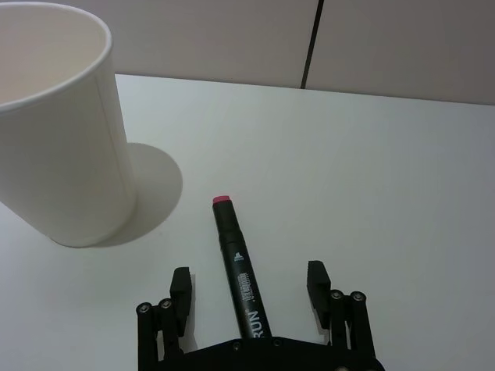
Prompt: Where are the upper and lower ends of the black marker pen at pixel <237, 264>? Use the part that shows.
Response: <220, 196> and <256, 340>

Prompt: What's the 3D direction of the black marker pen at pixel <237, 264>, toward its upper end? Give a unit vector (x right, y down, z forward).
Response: x=-0.25, y=-0.74, z=0.63

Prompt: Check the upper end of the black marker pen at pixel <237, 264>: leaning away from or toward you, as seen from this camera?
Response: away from me

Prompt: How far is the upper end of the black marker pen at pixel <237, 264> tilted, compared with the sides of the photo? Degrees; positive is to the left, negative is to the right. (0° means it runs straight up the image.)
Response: 14

